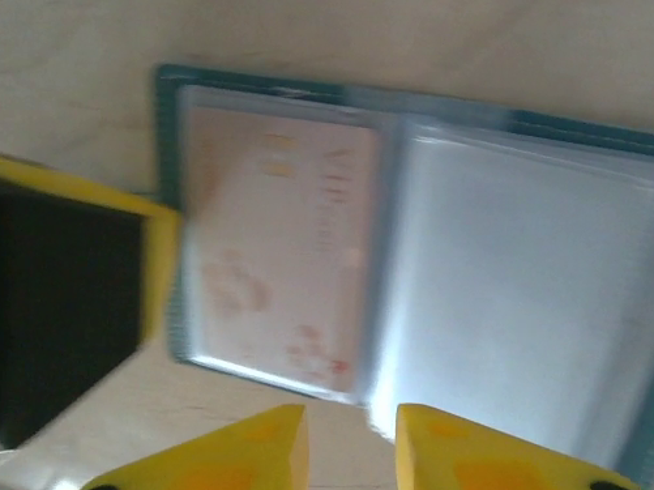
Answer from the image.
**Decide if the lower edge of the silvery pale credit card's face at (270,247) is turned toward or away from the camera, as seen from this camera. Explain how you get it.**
Normal (right, down, forward): x=-0.30, y=0.38, z=-0.87
Result: away from the camera

